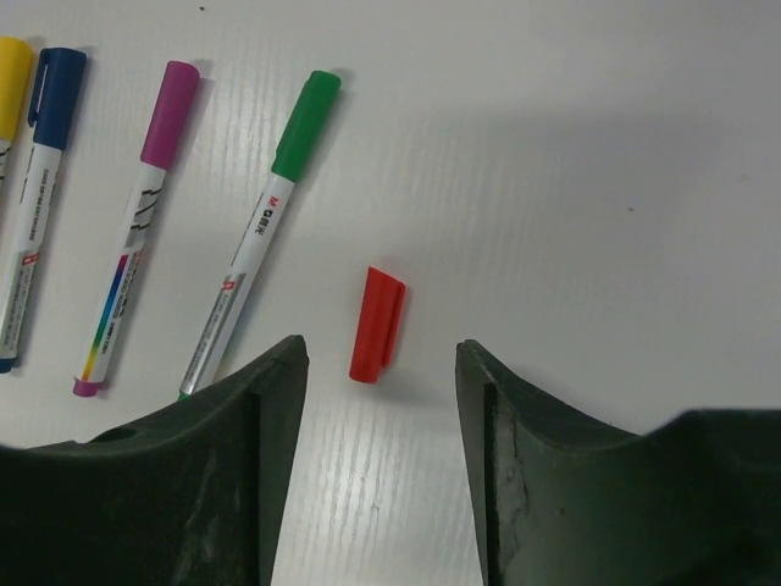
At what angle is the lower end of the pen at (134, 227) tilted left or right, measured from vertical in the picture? 17 deg left
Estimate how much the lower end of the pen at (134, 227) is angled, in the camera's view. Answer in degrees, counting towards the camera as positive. -6
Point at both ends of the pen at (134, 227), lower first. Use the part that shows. (85, 396) and (184, 62)
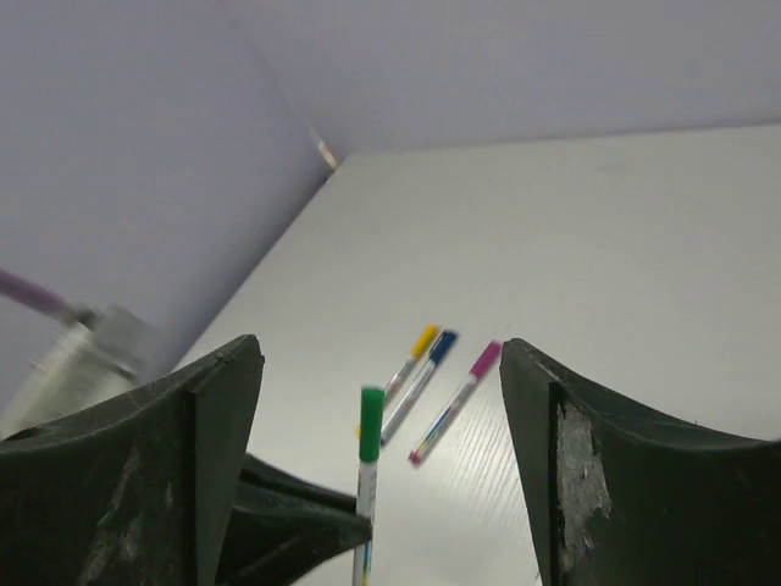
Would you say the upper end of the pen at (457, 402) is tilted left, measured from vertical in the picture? no
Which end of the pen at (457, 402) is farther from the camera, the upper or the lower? the upper end
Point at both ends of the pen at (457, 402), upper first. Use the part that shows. (498, 342) and (414, 463)
